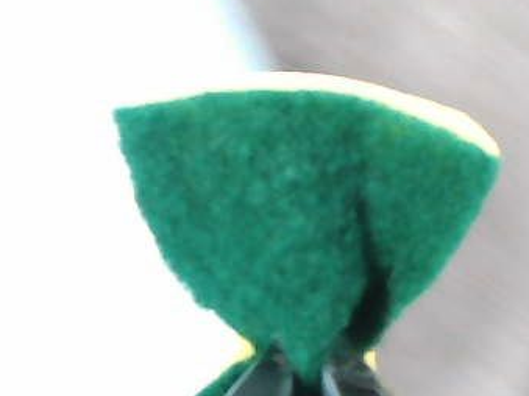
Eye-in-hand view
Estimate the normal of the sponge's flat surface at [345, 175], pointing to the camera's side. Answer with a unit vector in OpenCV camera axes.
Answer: x=0.03, y=0.02, z=-1.00
